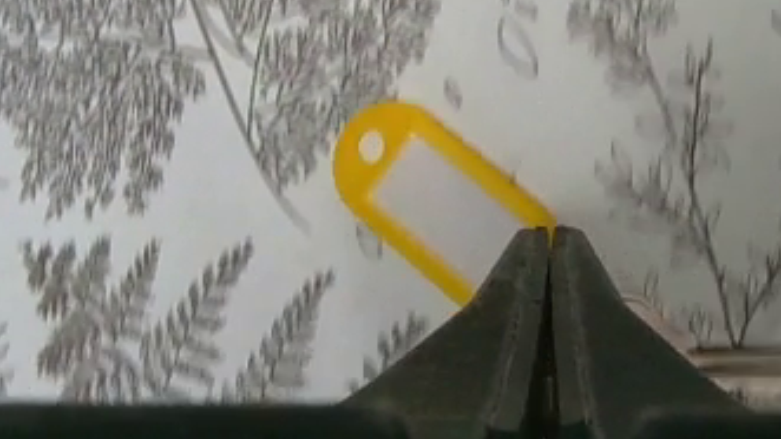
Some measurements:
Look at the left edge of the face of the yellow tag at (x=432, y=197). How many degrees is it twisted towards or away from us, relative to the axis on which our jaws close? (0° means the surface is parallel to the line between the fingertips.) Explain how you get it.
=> Normal (right, down, forward): [-0.45, -0.01, -0.89]
Line between the fingertips: [0.98, 0.01, -0.18]
Result: 16 deg away from us
